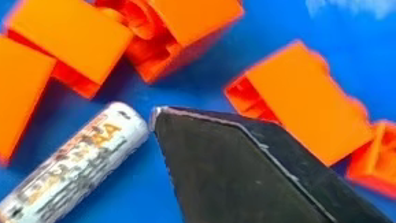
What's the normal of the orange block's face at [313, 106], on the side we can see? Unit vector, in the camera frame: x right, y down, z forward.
x=0.34, y=-0.28, z=-0.90
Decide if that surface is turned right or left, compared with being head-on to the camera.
right
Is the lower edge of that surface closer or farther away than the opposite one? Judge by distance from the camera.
closer
